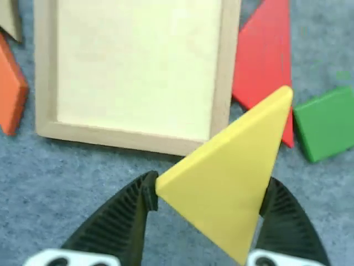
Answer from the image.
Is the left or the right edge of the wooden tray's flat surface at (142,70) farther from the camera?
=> left
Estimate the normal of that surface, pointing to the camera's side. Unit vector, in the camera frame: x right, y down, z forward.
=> (-0.14, 0.16, -0.98)
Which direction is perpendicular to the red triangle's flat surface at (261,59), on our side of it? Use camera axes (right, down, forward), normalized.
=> (-0.06, 0.09, -0.99)
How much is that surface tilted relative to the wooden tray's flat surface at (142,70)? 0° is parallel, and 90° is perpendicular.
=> 6 degrees
